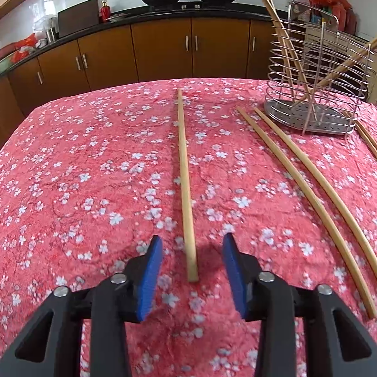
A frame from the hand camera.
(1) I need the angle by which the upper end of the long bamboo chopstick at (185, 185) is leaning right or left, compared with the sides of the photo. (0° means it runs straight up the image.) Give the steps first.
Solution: Ends: upper (179, 88); lower (192, 282)
Result: 4° left
